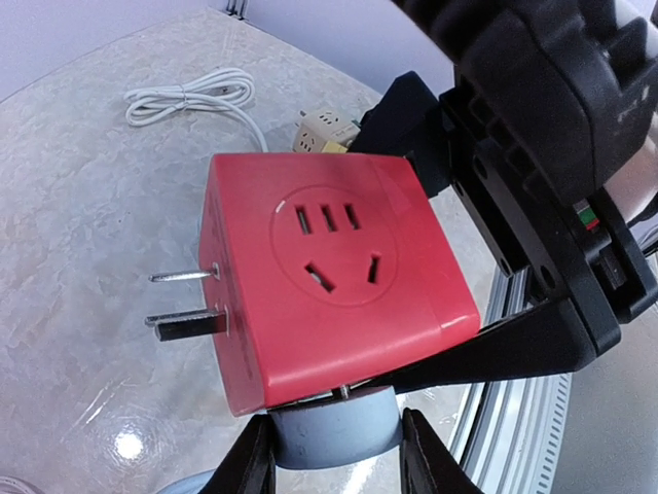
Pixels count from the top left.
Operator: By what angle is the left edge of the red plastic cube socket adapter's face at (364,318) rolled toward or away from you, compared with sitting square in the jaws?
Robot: 19 degrees toward me
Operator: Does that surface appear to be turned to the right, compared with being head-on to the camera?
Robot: Yes
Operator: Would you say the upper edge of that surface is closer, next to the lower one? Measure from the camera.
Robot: No
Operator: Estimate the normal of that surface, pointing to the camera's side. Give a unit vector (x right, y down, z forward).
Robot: [0.31, -0.46, -0.83]
